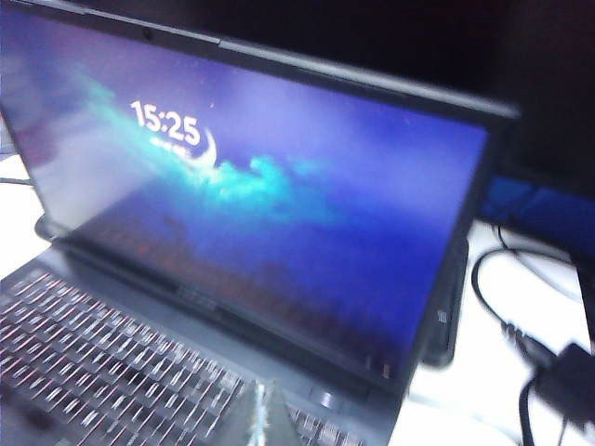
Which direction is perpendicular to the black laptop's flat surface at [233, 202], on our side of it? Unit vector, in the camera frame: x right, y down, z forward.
[-0.47, 0.57, -0.67]
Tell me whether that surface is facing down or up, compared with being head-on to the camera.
down
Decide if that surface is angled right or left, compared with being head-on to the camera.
left
